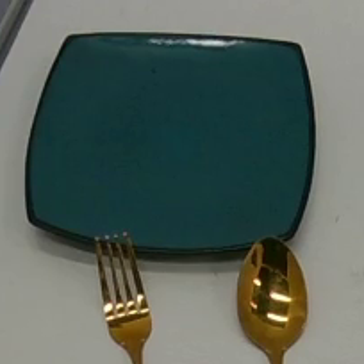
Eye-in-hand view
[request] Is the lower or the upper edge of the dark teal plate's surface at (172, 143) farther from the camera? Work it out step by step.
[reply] Normal (right, down, forward): x=-0.03, y=-0.65, z=-0.76
Result: Upper.
